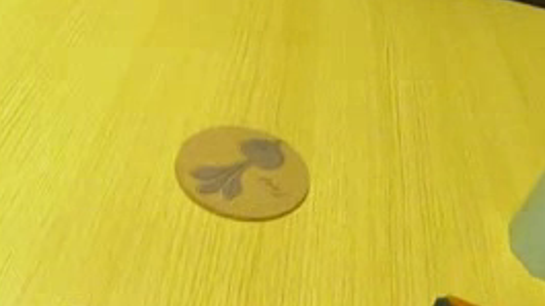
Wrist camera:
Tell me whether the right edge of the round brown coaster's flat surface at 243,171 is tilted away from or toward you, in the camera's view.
Away from me
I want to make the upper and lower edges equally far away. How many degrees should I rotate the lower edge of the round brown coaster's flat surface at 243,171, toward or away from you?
Turn it away from me by 44°
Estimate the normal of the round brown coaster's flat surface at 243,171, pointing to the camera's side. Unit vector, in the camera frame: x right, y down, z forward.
x=0.20, y=-0.71, z=-0.68
